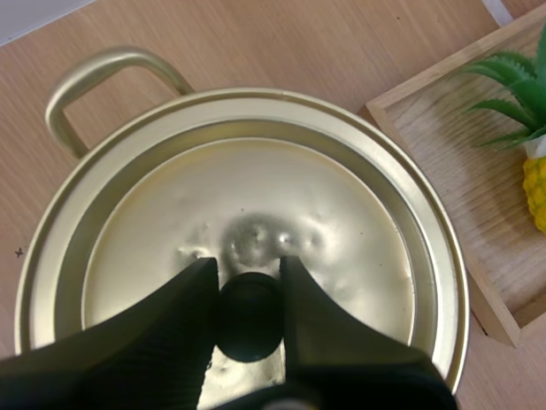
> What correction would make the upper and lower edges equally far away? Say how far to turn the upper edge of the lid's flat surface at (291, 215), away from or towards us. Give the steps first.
Normal (right, down, forward): x=-0.01, y=-0.05, z=-1.00
Result: turn it 1° towards us
